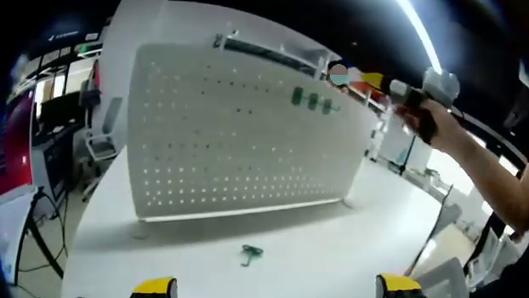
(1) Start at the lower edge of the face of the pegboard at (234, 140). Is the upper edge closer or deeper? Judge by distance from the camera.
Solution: closer
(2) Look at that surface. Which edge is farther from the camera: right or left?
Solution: right
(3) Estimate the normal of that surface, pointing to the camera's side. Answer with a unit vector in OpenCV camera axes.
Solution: [0.44, 0.33, -0.84]
